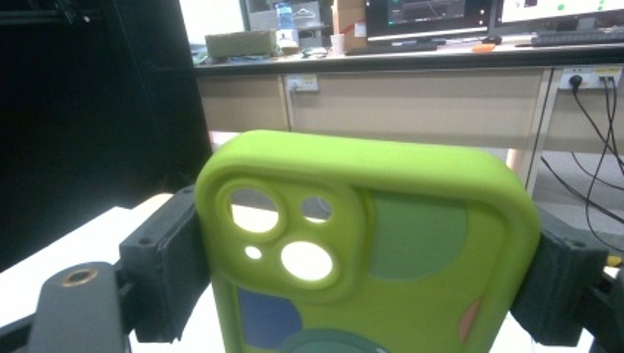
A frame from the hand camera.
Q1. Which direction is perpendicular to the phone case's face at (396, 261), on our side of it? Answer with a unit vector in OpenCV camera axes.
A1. [-0.17, 0.38, -0.91]

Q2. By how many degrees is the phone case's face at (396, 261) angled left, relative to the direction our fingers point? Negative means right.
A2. 10

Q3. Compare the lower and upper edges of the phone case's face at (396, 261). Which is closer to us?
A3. The upper edge.

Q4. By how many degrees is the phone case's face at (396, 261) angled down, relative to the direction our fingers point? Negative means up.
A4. 5

